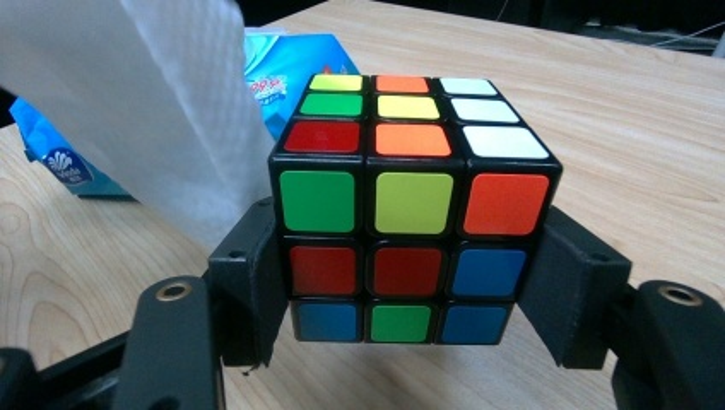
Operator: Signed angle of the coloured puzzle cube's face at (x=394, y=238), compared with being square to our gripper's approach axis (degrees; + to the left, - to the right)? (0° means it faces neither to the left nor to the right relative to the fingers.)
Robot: 1
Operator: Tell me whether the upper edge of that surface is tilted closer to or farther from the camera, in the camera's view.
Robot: Closer.
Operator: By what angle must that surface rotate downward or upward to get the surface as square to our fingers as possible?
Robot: Turn it 13 degrees up.
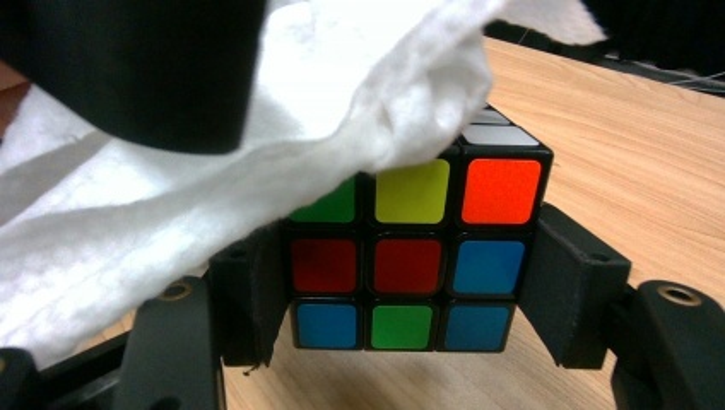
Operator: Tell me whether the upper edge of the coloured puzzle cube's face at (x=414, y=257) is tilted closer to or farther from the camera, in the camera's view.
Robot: Closer.
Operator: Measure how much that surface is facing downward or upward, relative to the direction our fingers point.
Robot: 5 degrees down.
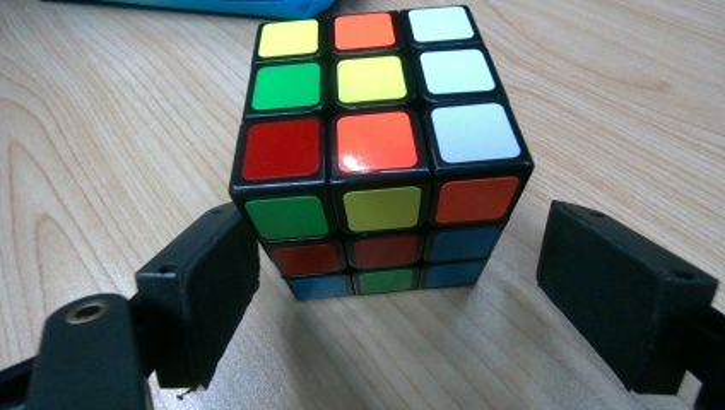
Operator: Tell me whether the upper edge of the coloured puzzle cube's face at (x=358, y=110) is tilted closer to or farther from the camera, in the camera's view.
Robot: Farther.
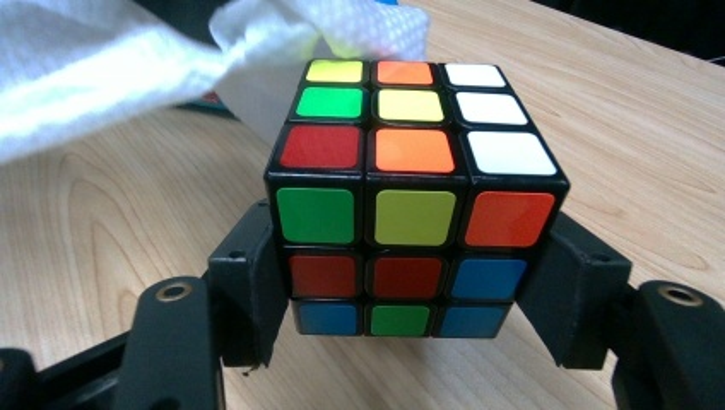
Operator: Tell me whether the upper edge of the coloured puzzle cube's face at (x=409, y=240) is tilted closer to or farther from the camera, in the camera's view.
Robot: Closer.
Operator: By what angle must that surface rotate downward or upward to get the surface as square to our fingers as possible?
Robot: Turn it 20 degrees up.
